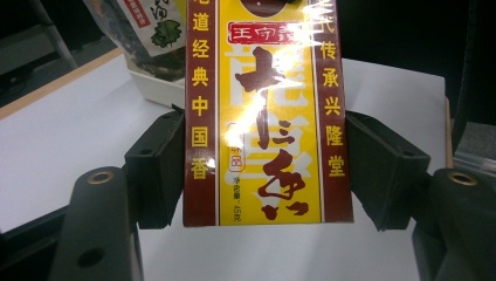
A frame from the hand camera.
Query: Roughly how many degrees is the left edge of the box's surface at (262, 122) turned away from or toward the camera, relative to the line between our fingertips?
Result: 3 degrees toward
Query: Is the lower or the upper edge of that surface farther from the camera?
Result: upper
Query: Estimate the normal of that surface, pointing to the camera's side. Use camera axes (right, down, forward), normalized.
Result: [0.05, -0.17, -0.98]
